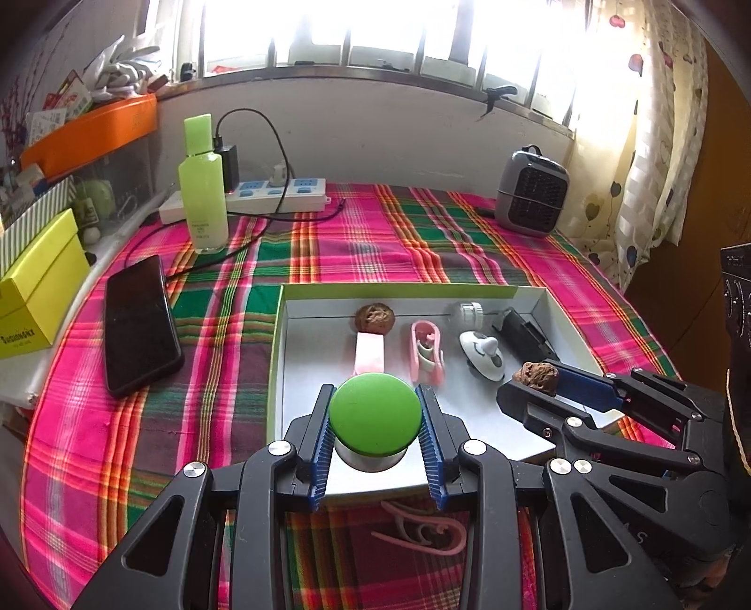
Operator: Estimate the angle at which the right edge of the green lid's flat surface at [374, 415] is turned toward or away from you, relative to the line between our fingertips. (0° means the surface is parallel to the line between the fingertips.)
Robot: 3° away
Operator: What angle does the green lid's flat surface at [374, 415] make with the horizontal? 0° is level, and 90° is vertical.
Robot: 6°
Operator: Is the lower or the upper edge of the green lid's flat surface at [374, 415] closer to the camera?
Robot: lower
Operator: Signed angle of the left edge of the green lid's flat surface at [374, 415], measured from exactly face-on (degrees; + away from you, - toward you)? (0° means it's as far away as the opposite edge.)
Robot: -4
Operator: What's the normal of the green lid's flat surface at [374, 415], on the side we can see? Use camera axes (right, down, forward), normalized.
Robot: [0.06, -0.67, -0.74]
